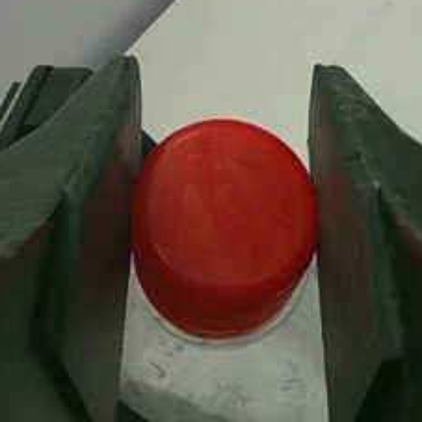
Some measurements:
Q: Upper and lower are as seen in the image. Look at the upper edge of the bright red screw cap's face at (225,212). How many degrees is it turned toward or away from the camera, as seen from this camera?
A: 19 degrees away from the camera
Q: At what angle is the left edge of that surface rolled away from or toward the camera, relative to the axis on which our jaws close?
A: 2 degrees toward the camera
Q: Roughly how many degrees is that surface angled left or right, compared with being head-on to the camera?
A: 2 degrees right
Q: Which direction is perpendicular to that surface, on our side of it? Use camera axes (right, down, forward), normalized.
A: [0.01, -0.33, -0.94]
